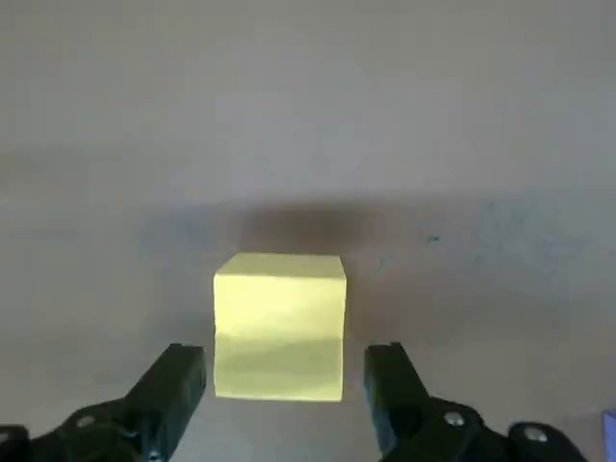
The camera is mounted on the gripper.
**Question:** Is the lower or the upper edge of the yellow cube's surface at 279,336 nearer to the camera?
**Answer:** the upper edge

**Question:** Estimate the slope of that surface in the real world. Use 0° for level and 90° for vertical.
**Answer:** 1 degree

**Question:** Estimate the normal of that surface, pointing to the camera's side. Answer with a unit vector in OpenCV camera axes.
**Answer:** x=-0.01, y=0.08, z=-1.00

